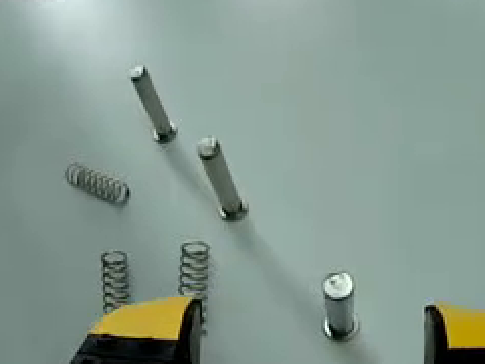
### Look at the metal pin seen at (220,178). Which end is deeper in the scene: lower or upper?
Lower.

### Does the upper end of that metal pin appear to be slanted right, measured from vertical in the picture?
No.

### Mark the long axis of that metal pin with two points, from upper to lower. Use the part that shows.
(205,137) and (237,218)

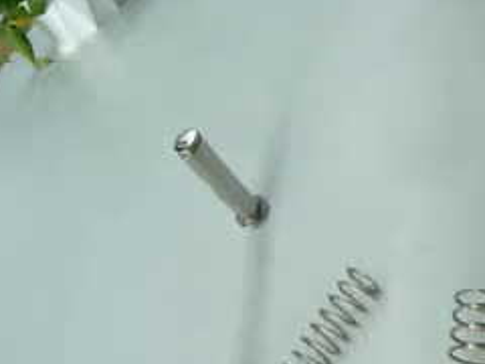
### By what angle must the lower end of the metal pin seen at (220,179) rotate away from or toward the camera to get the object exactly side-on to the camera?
Turn it toward the camera by 44 degrees.

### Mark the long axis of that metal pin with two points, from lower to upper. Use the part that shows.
(261,223) and (181,134)

